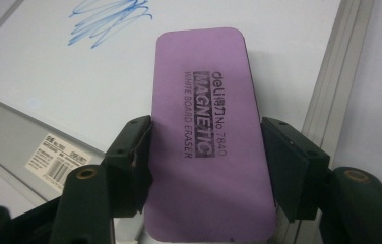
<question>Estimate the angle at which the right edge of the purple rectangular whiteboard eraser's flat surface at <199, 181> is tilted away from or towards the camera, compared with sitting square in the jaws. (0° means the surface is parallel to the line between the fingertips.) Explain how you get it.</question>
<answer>Normal (right, down, forward): x=-0.09, y=-0.30, z=-0.95
Line between the fingertips: x=1.00, y=0.01, z=0.04
Result: 7 degrees towards</answer>
